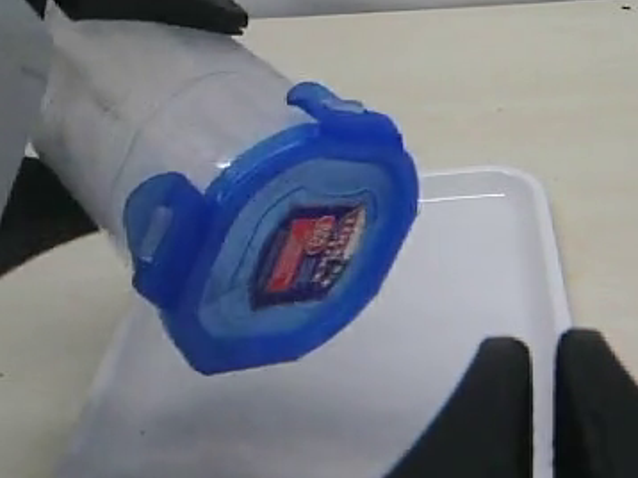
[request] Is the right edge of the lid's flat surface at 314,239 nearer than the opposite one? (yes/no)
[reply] no
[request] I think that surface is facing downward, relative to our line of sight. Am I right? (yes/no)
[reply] yes
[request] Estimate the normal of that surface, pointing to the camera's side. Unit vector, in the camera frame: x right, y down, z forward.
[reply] (0.49, 0.56, -0.67)
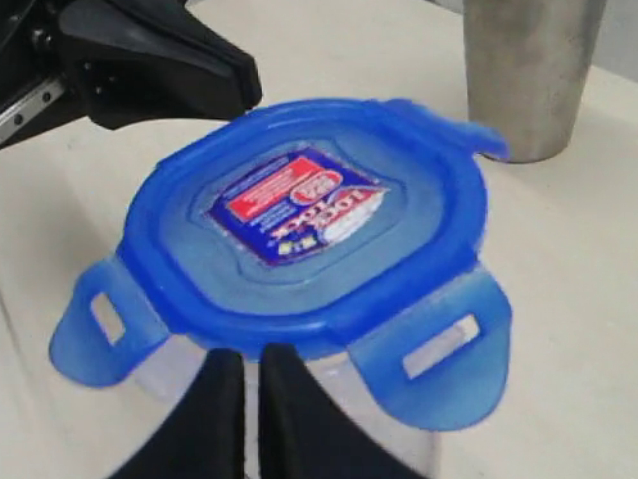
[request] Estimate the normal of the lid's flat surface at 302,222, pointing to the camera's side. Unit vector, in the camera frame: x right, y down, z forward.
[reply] (-0.06, -0.71, -0.70)
